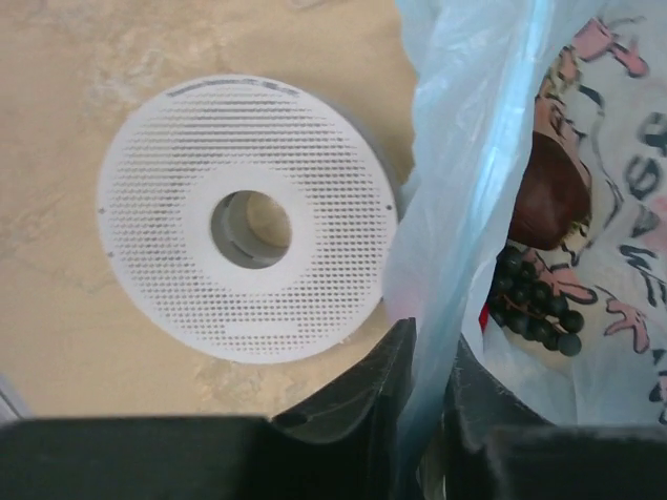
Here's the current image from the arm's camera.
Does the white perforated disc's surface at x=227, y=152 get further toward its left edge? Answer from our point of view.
yes
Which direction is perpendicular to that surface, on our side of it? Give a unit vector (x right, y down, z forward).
(-0.19, 0.25, -0.95)
